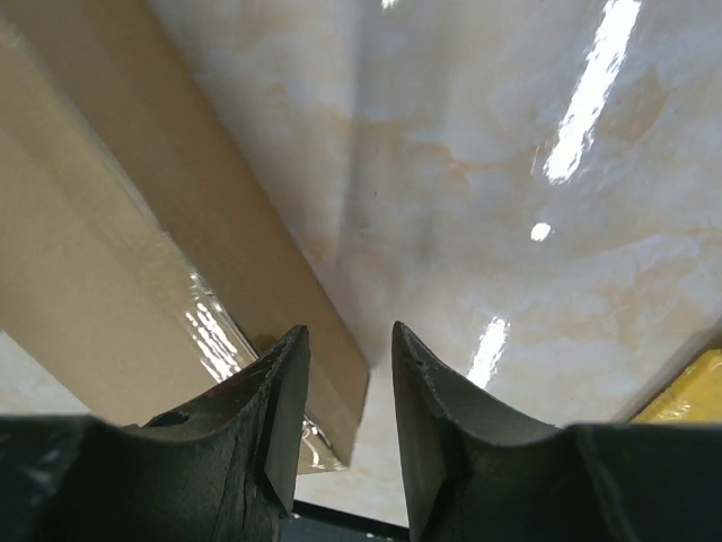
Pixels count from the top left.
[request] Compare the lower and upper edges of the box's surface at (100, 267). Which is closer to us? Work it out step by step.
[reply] Normal (right, down, forward): (-0.22, 0.54, -0.81)
Result: The upper edge.
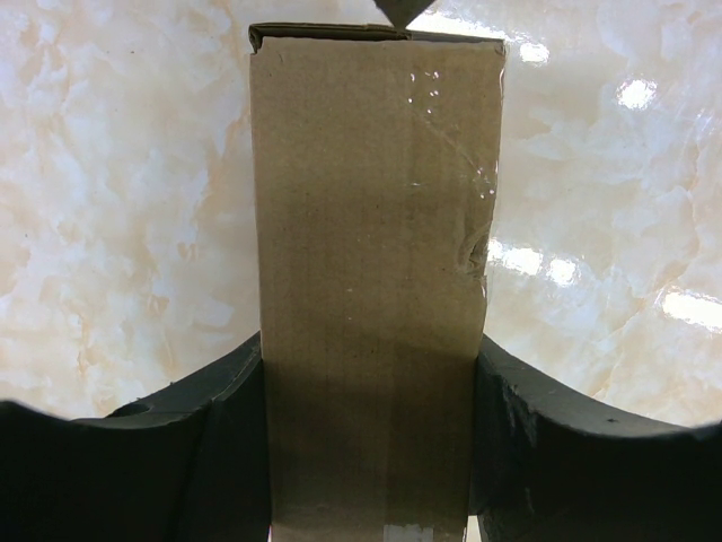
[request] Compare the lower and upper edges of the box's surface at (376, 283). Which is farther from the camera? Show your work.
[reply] Normal (right, down, forward): (-0.04, 0.23, -0.97)
Result: The lower edge.
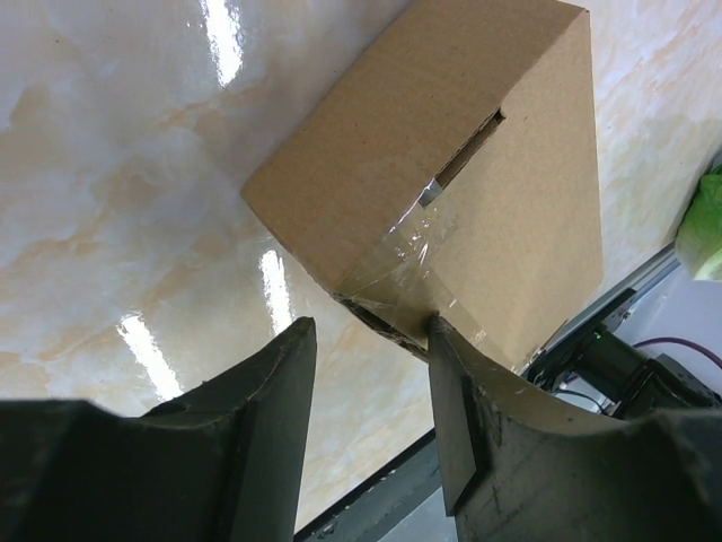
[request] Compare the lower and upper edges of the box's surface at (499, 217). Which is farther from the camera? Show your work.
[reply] Normal (right, down, forward): (0.59, 0.52, -0.62)
Result: The lower edge.
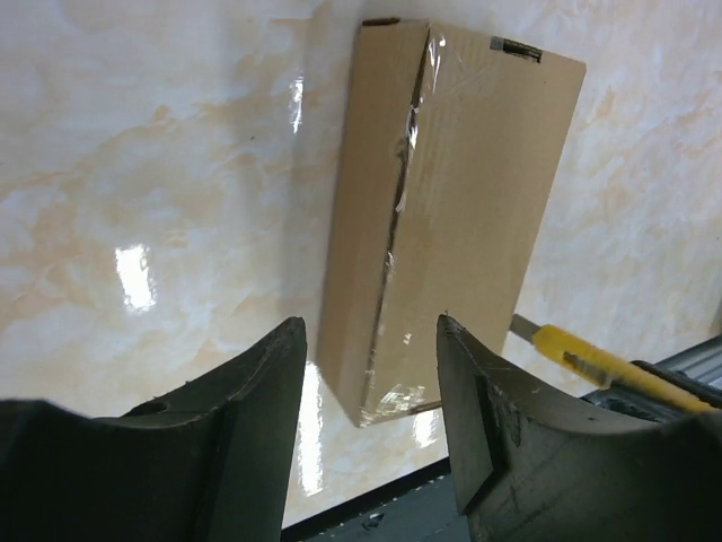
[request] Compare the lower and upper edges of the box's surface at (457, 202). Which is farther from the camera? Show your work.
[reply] Normal (right, down, forward): (0.44, 0.39, -0.81)
Result: The lower edge.
